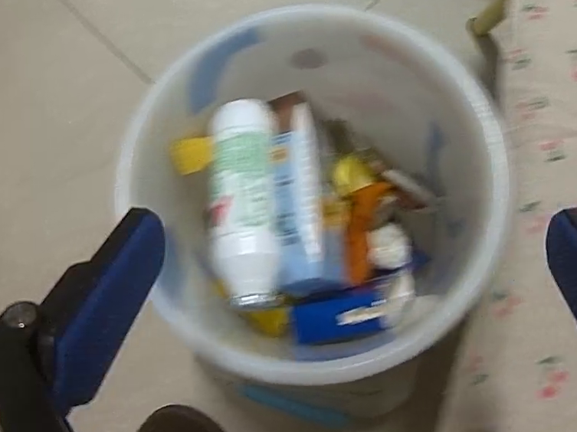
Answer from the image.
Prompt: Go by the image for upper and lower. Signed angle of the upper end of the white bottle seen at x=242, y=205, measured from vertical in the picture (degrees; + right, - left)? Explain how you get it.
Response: Ends: upper x=238, y=99; lower x=250, y=310
Result: -3

